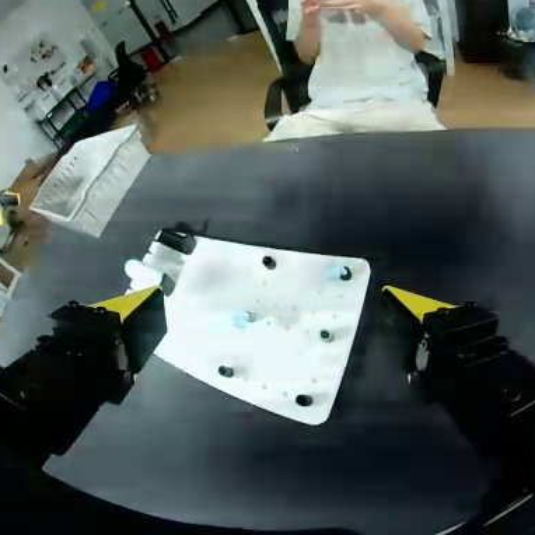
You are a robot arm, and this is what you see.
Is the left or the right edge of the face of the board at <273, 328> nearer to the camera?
Right
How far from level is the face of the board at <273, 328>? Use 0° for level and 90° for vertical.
0 deg
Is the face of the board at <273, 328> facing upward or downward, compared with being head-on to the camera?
Up
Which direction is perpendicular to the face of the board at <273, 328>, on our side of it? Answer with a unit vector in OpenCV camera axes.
x=-0.40, y=-0.43, z=-0.81
